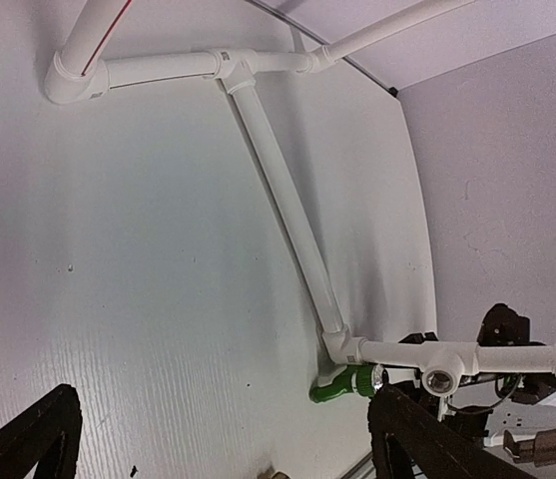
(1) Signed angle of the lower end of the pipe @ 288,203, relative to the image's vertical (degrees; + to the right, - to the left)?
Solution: 21
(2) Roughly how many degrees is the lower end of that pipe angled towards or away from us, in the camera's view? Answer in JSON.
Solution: {"direction": "away", "degrees": 8}
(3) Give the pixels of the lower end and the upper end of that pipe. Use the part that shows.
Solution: 338,343 and 230,65
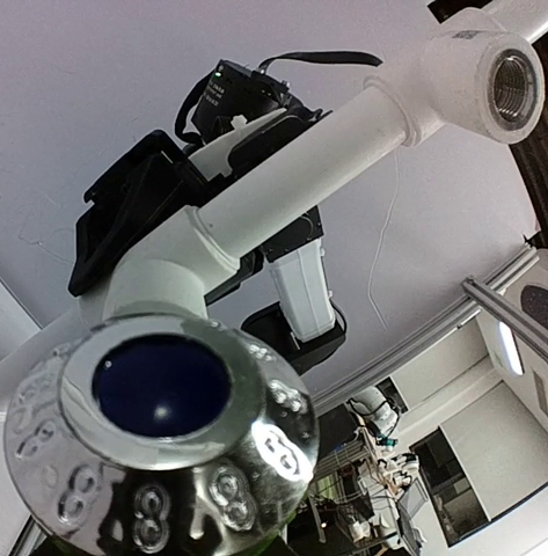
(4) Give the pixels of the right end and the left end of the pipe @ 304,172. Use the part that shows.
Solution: 396,106 and 212,238
